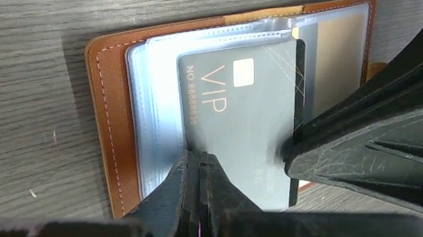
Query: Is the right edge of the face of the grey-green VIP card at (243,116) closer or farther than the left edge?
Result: Farther.
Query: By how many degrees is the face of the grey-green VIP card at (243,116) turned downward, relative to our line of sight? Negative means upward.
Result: 20
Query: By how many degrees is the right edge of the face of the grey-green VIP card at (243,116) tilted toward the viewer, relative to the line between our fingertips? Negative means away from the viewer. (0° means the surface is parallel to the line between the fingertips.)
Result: -25
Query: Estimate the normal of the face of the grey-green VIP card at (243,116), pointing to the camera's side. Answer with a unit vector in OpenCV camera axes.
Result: (0.45, 0.30, -0.84)
